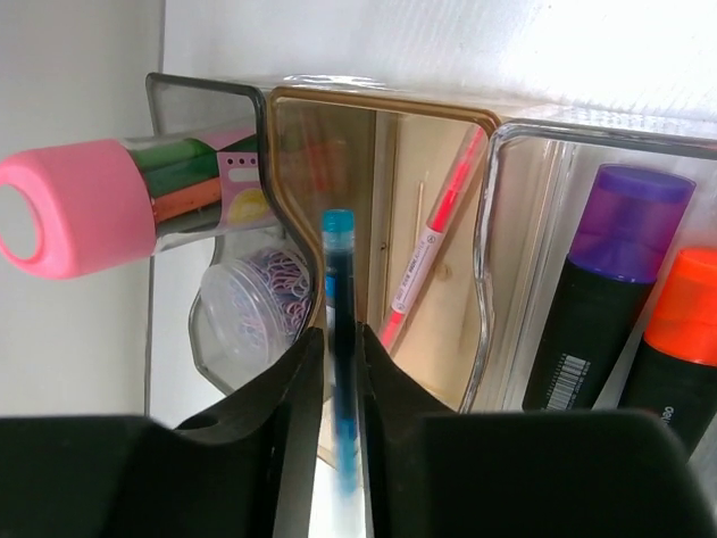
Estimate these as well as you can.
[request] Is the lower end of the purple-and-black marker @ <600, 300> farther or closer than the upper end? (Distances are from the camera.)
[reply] Farther
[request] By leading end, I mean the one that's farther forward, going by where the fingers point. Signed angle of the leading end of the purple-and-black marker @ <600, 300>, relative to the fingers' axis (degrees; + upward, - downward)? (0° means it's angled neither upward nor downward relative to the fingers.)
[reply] 72
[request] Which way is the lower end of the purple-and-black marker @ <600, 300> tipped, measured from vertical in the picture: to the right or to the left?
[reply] To the left
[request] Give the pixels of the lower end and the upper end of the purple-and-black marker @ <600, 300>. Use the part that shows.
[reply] <552, 421> and <651, 169>
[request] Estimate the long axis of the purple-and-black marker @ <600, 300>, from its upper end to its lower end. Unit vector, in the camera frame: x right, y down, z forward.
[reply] x=-0.04, y=0.86, z=0.51
